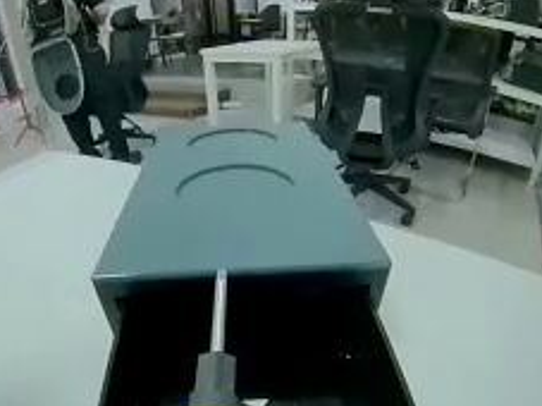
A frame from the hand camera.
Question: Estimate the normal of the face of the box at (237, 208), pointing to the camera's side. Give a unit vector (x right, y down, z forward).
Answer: [0.01, -0.88, -0.48]

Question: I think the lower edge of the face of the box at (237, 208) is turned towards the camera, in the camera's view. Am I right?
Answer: Yes.

